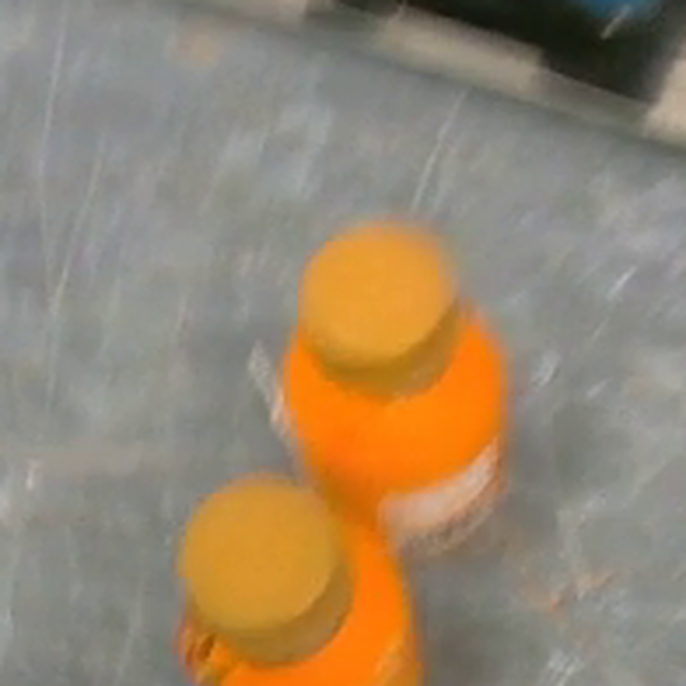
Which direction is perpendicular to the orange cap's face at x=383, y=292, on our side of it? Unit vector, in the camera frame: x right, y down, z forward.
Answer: [-0.14, -0.46, -0.88]
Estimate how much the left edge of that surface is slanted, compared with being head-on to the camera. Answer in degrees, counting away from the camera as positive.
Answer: 8
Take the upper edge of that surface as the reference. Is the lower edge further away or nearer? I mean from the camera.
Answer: Nearer.
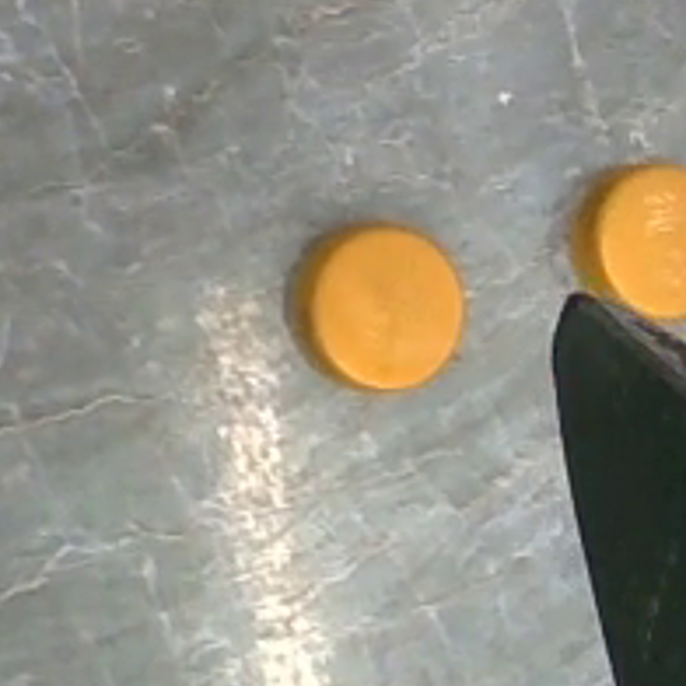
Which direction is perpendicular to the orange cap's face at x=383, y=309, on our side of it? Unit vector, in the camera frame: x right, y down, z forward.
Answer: [0.33, 0.04, -0.94]
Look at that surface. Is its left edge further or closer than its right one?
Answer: Closer.
